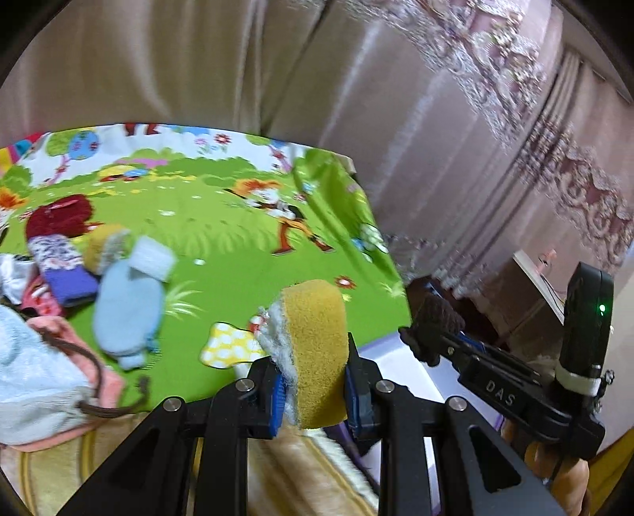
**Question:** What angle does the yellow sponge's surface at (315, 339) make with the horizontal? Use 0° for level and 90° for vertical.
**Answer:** 41 deg

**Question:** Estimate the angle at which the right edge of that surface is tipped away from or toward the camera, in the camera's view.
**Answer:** away by 7 deg

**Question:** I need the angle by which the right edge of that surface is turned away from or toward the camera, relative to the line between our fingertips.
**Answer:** away by 5 deg

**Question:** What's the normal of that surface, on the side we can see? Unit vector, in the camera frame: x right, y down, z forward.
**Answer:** [0.12, -0.20, -0.97]

